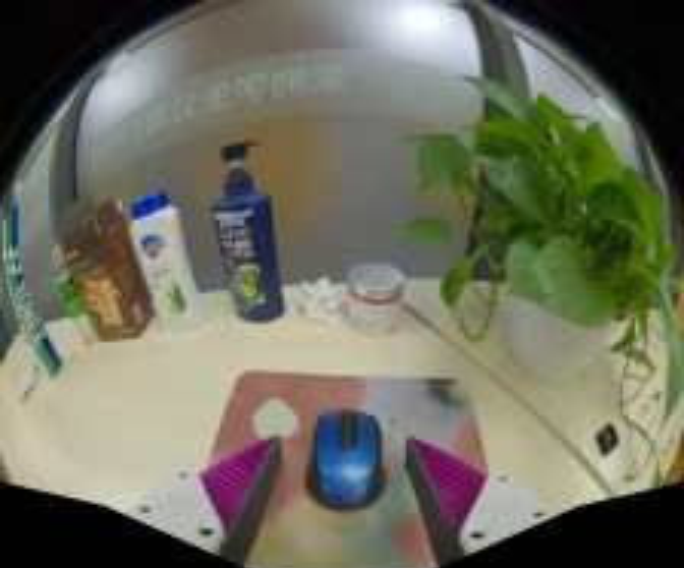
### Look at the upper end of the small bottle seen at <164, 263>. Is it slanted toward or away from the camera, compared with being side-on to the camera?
toward

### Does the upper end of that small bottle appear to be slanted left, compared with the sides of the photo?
yes

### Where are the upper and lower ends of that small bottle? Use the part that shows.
<149, 197> and <188, 329>

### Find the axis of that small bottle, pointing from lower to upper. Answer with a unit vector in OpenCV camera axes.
(-0.01, -0.87, -0.49)

